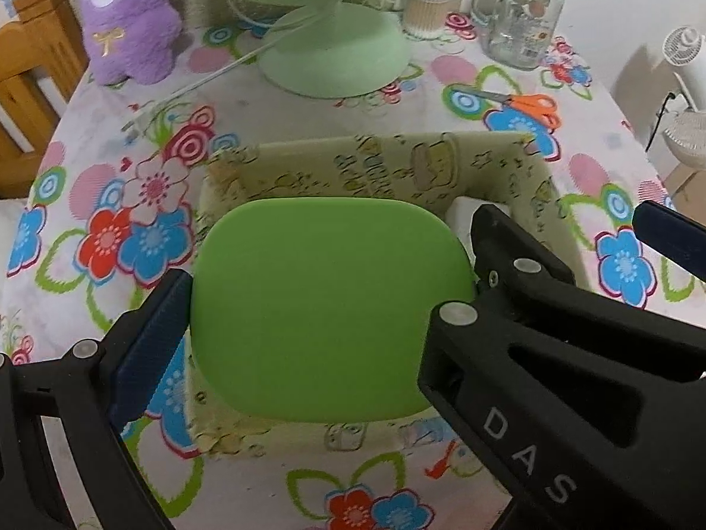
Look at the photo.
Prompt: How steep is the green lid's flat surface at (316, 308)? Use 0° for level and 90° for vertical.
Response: 13°

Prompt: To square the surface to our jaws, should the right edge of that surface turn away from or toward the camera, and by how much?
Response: turn it 1° away from the camera

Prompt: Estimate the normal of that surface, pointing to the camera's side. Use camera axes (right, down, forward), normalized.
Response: x=0.05, y=-0.14, z=-0.99

